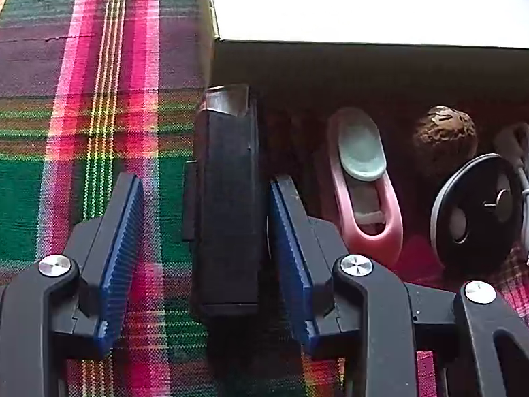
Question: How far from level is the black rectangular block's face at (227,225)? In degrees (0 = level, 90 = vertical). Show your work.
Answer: Normal (right, down, forward): [0.10, -0.32, -0.94]
Up: [0.17, -0.39, -0.90]
Result: 6°

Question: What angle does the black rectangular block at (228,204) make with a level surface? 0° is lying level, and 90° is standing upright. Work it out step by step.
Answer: Ends: upper (224,85); lower (230,323)
Axis, lower to upper (right, down, forward): [-0.06, -0.95, 0.32]
Up: [0.17, -0.39, -0.90]
Result: 4°

